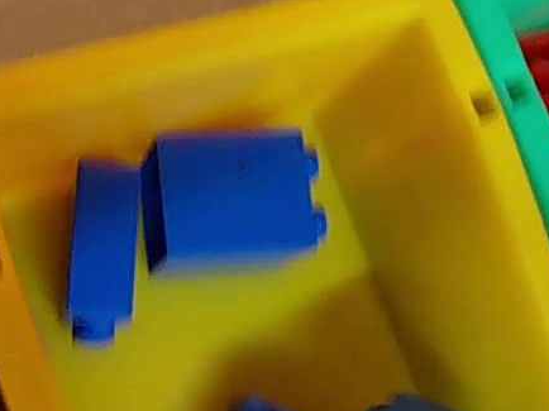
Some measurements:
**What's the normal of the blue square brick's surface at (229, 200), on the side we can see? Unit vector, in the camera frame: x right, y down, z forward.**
(0.30, -0.20, -0.93)

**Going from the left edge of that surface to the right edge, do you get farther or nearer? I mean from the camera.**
Farther.

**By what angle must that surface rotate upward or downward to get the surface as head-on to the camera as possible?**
Turn it down by 12 degrees.

